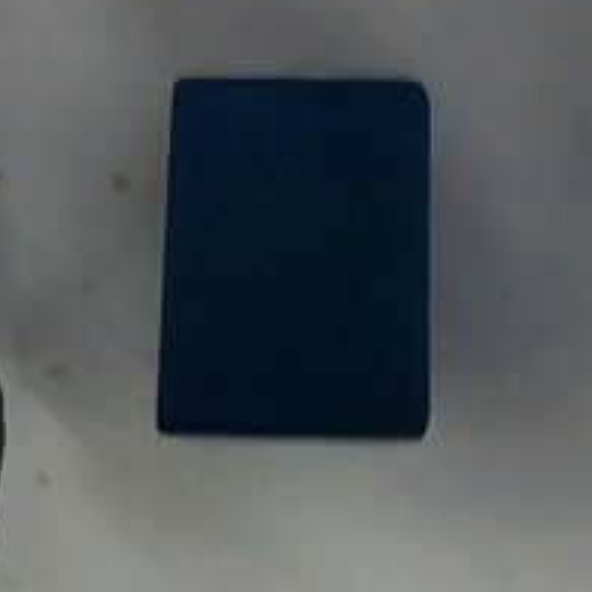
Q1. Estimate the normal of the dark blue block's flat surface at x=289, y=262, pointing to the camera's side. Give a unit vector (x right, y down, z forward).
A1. (0.01, -0.03, -1.00)

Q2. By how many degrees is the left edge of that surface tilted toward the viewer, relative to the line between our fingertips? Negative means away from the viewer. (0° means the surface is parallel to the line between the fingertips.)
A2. 3

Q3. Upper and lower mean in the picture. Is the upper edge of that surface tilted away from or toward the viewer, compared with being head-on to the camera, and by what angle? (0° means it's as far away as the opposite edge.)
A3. away from the viewer by 3 degrees

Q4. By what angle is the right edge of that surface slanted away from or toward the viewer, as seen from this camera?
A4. 0 degrees

